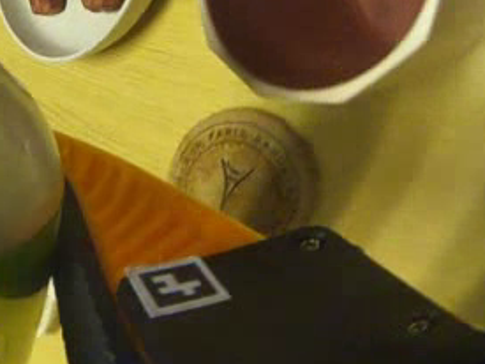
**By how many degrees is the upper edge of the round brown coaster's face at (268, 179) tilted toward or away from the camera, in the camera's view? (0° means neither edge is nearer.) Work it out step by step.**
Normal (right, down, forward): (-0.54, 0.16, -0.83)
Result: toward the camera by 11 degrees

